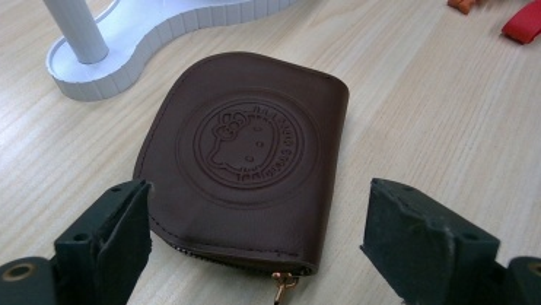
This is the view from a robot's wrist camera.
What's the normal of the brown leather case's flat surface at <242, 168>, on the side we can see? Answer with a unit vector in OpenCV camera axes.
[0.03, -0.52, -0.85]
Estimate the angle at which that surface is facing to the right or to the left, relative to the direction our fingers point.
6° left
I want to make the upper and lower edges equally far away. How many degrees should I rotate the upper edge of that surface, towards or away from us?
turn it 29° towards us
